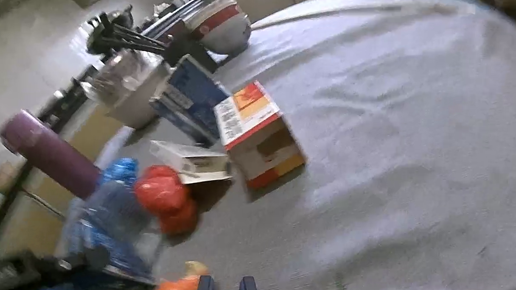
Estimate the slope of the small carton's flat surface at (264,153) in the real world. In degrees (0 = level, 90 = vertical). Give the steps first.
Normal (right, down, forward): x=0.18, y=0.50, z=-0.85
Up: x=-0.50, y=-0.68, z=-0.54
Result: 88°
